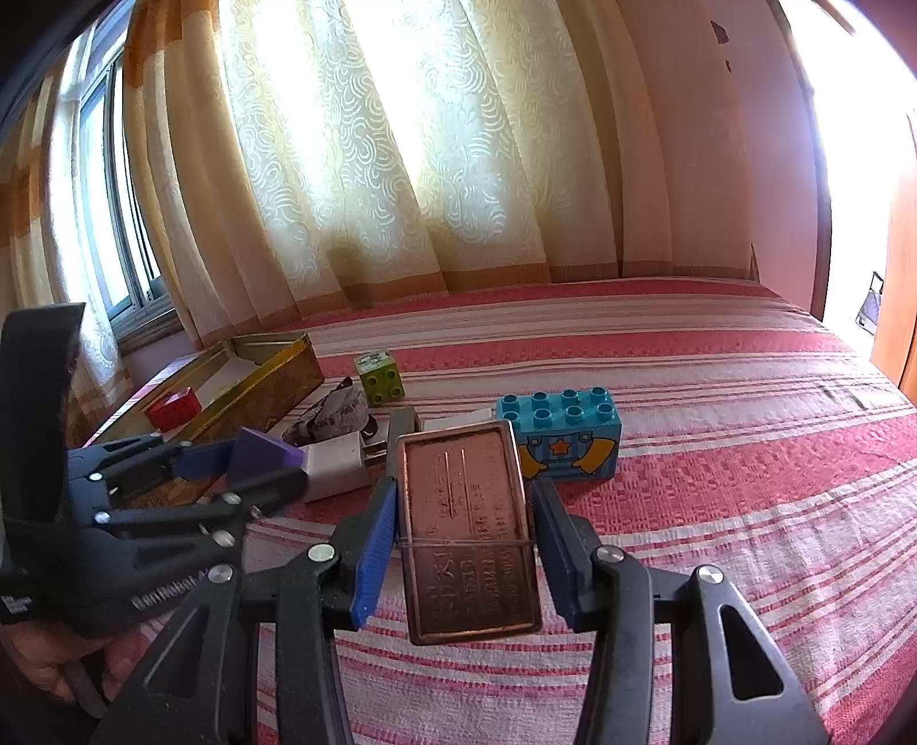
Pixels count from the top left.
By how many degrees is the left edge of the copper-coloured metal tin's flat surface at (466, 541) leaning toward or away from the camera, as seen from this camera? 8 deg away
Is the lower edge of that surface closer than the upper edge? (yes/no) yes
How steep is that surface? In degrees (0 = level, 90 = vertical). 22 deg
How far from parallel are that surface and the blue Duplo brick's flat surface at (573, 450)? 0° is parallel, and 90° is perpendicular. 64 deg
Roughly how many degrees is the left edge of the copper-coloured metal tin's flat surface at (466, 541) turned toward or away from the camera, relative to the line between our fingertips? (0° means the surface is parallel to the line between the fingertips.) 8 deg away
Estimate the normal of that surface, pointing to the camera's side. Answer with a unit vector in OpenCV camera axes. (-0.15, -0.62, -0.77)
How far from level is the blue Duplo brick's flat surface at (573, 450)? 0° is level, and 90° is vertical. 86 deg
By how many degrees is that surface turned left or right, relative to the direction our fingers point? 7 deg left
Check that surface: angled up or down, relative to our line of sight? down
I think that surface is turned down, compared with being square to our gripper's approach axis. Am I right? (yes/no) yes
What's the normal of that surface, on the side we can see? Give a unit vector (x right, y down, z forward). (-0.12, 0.43, -0.89)
